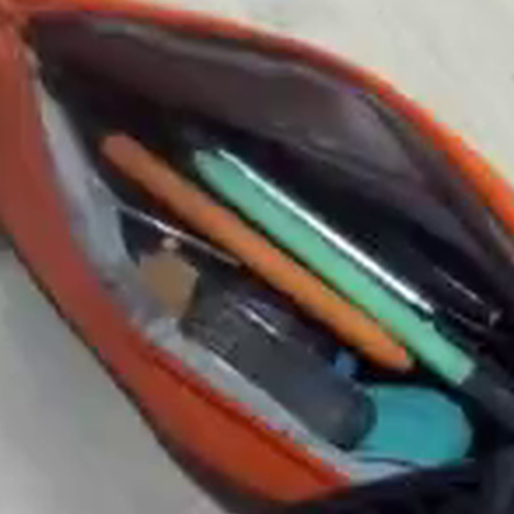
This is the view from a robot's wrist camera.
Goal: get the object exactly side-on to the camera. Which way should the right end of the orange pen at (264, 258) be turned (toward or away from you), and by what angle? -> Turn it away from me by 11°
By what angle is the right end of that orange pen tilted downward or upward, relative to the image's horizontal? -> Down by 37°
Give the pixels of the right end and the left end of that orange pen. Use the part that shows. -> (408, 368) and (106, 138)
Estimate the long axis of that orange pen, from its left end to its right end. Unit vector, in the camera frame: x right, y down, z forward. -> (0.76, 0.62, -0.19)
